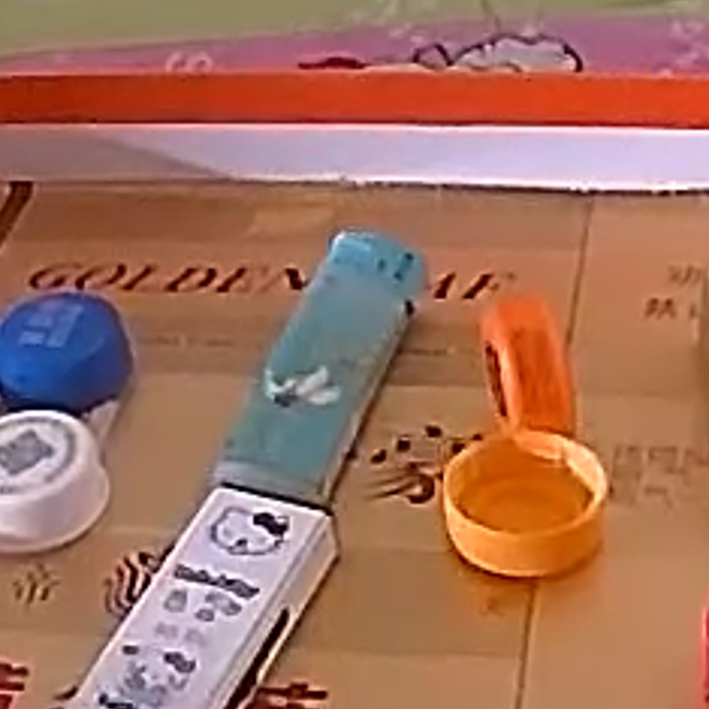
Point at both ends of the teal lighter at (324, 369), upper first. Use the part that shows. (392, 237) and (258, 503)
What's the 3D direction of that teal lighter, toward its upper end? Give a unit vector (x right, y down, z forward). x=0.29, y=-0.59, z=0.75
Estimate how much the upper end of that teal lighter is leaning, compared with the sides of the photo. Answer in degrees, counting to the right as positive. 27
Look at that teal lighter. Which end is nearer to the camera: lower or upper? lower
